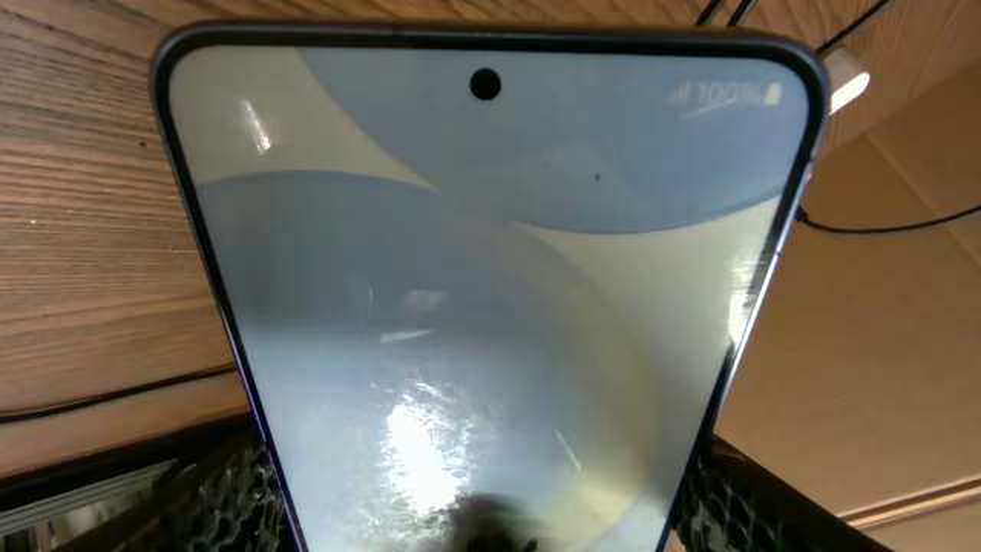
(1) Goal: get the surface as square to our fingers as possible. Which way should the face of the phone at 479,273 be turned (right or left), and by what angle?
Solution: Turn it 2 degrees right
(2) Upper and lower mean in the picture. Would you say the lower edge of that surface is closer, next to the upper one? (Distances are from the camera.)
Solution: No
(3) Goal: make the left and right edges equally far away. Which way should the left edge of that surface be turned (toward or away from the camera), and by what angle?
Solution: Turn it 4 degrees toward the camera
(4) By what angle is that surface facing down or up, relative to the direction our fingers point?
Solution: 4 degrees down
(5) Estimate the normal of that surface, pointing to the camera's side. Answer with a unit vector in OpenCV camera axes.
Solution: (-0.05, 0.50, -0.87)
